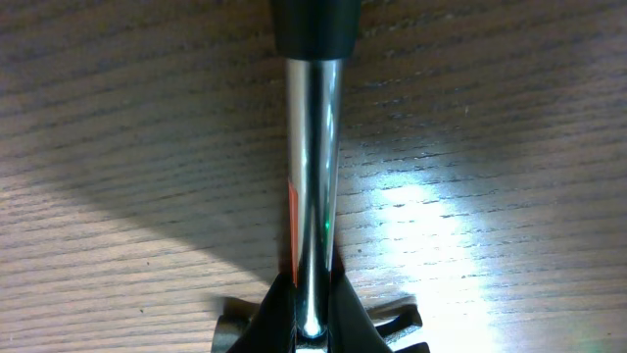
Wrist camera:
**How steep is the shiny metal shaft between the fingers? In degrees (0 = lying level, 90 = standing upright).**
3°.

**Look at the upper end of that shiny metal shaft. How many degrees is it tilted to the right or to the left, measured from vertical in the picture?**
Right by 1°.

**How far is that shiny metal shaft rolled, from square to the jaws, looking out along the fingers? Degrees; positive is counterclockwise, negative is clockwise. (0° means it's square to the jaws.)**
0

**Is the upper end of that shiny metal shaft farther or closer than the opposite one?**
Closer.

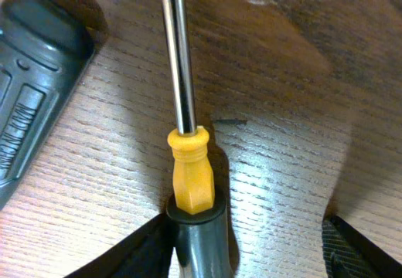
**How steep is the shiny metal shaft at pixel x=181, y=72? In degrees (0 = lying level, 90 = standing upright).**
10°.

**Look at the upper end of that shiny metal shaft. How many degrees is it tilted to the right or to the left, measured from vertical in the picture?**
Left by 7°.

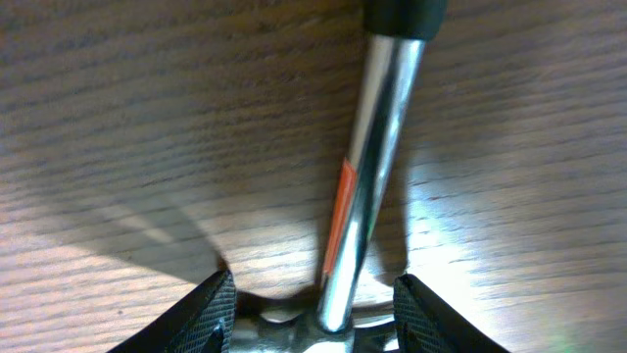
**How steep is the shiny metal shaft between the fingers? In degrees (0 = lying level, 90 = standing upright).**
3°.

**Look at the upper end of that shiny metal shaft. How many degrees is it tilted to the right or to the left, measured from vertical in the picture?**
Right by 13°.

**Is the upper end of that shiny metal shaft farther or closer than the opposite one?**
Closer.

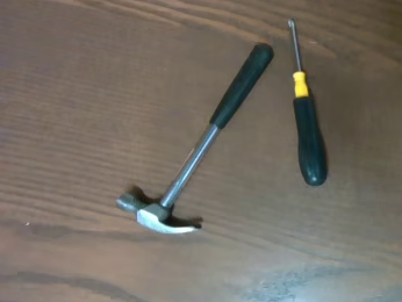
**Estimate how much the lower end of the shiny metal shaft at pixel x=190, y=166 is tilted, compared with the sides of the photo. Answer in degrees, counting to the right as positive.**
-33

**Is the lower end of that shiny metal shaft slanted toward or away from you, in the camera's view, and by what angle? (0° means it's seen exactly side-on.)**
Away by 4°.

